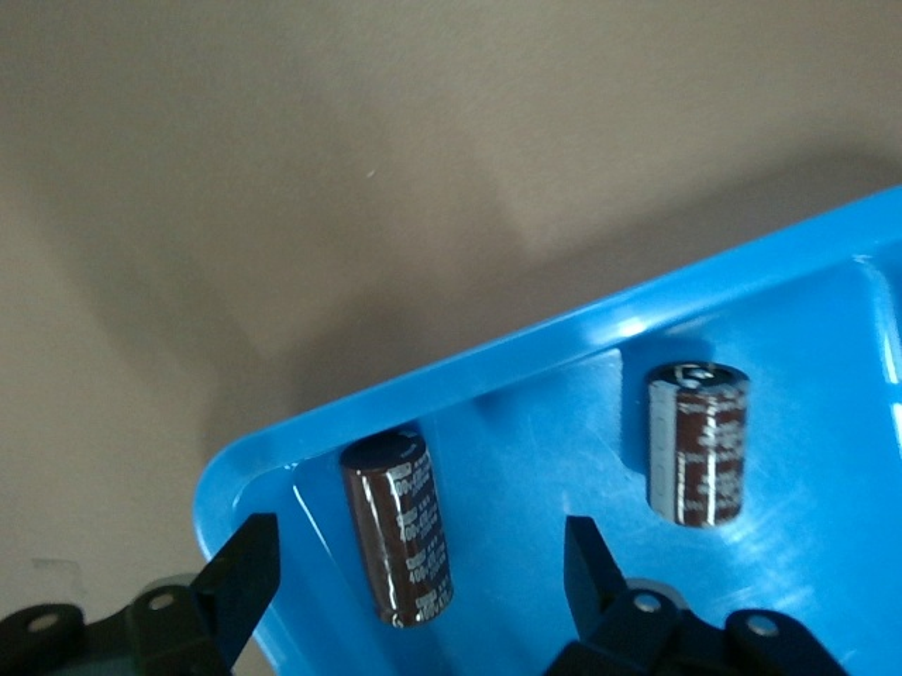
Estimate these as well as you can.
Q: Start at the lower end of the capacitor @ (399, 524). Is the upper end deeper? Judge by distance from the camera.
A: no
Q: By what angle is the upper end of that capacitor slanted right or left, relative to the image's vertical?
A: 12° left
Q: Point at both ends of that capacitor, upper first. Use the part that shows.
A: (380, 433) and (419, 623)
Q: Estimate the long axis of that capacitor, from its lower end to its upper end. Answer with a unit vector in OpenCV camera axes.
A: x=-0.15, y=-0.95, z=-0.27
